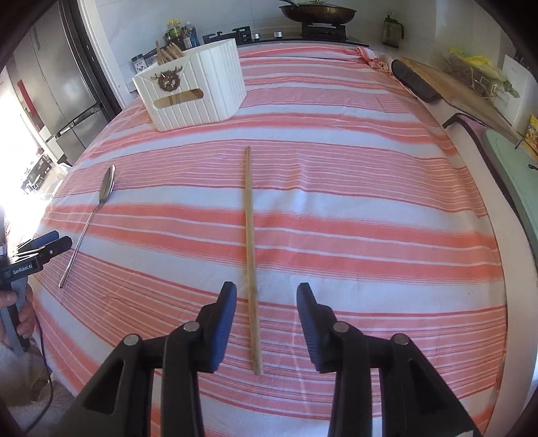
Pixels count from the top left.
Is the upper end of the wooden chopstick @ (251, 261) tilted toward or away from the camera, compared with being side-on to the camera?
away
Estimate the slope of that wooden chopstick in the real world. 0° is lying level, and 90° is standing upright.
1°
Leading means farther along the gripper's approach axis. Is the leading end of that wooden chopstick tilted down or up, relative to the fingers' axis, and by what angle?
up by 44°
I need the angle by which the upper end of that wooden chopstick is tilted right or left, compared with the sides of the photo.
left by 3°
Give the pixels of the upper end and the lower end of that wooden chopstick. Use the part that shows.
(247, 146) and (258, 375)
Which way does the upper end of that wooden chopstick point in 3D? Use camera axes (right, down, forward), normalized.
x=-0.08, y=-0.82, z=0.57
